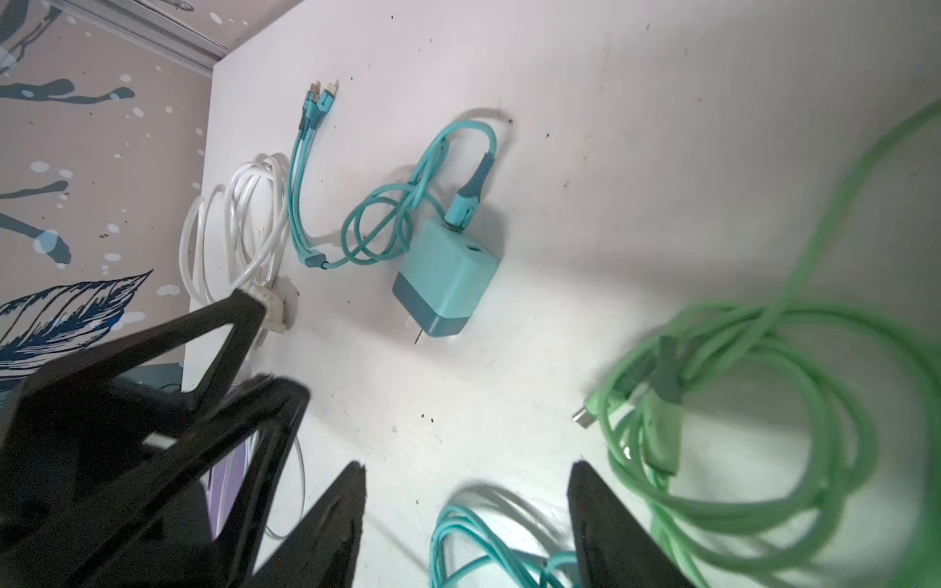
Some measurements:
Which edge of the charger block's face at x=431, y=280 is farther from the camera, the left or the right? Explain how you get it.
Normal (right, down, forward): x=-0.58, y=-0.03, z=-0.82
Result: left
